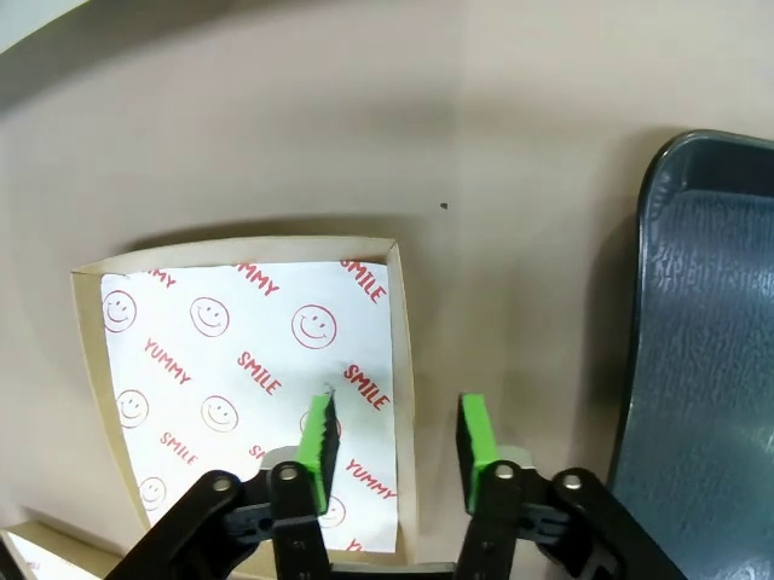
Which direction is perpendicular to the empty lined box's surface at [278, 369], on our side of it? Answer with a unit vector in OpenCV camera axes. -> [-0.11, 0.19, -0.98]
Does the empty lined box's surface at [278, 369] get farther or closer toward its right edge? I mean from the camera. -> Closer
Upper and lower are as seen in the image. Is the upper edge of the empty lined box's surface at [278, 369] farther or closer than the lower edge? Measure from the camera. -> Closer
